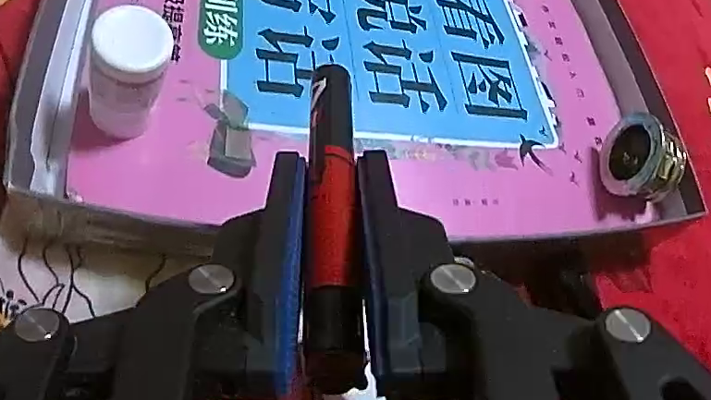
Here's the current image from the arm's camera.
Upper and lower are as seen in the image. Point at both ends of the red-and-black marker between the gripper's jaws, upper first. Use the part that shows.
(333,65) and (333,393)
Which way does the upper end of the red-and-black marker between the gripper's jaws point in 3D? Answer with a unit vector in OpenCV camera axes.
[-0.03, -0.76, 0.65]
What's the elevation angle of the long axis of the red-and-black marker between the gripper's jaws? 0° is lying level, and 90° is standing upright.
17°
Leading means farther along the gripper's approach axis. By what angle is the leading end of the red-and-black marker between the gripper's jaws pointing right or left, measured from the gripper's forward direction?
0°
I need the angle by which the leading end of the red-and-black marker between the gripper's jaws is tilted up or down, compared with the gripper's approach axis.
16° up
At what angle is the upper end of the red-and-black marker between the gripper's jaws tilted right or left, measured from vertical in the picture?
0°
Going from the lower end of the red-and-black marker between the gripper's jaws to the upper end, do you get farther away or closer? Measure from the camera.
farther away
